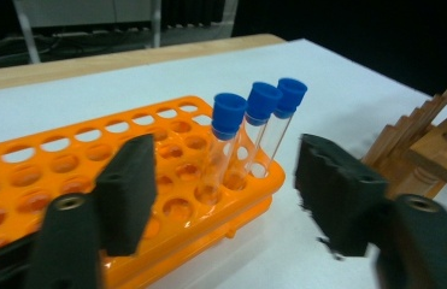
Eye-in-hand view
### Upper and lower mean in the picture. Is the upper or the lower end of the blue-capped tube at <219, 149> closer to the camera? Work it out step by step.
Ends: lower <204, 203>; upper <234, 94>
Axis, upper to lower (right, down, forward): x=-0.20, y=0.70, z=0.68
Result: Upper.

